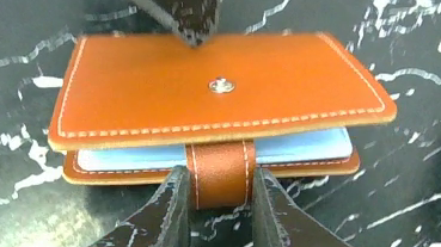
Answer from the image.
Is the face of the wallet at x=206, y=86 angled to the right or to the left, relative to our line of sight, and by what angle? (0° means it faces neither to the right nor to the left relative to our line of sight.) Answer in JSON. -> {"direction": "left", "degrees": 2}
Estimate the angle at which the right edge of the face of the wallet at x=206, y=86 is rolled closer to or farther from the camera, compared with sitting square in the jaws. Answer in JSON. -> {"direction": "farther", "degrees": 1}
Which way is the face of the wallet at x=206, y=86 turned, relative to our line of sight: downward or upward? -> Up
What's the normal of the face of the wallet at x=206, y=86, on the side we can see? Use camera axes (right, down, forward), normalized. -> (-0.01, -0.82, -0.57)
